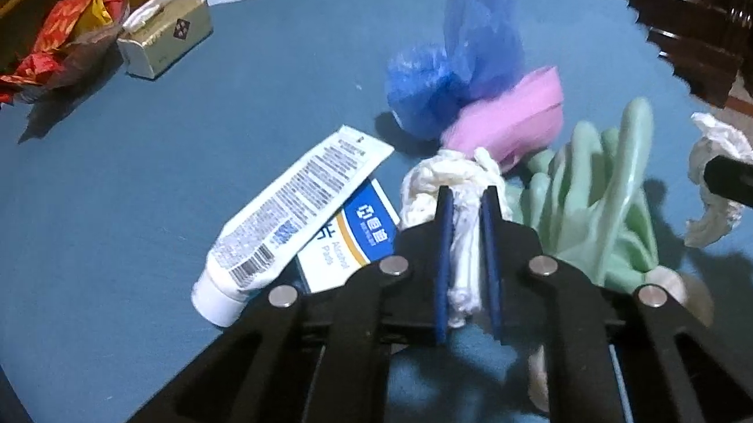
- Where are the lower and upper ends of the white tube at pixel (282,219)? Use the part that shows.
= (200,313) and (372,126)
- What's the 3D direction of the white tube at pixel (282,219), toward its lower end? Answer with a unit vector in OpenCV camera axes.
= [-0.63, 0.74, -0.25]
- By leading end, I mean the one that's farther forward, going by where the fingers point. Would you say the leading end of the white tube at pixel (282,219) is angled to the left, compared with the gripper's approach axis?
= No.
